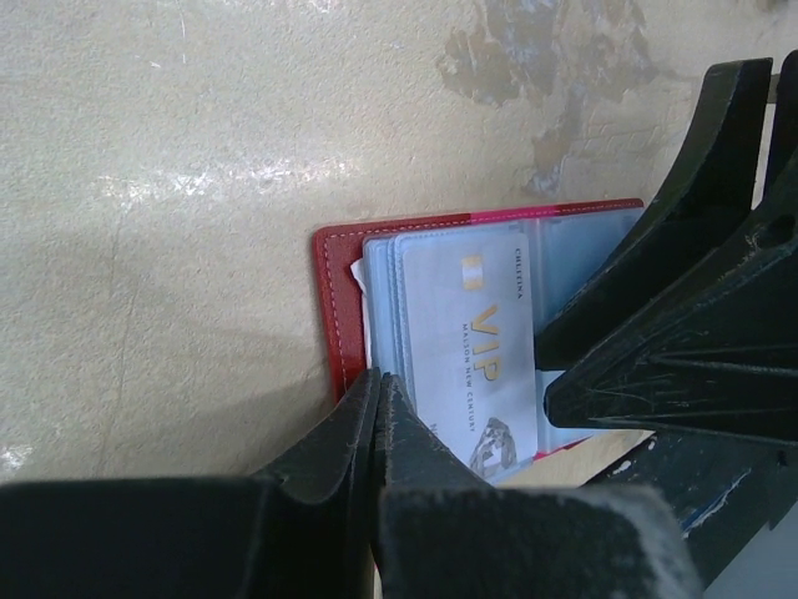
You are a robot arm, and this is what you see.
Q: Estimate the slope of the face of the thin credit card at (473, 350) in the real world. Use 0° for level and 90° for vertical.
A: 1 deg
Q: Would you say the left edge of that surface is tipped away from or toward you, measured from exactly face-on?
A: Toward
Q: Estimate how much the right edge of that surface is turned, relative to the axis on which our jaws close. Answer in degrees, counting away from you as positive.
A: 32
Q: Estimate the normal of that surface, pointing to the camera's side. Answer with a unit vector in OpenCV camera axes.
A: x=0.53, y=0.04, z=-0.85
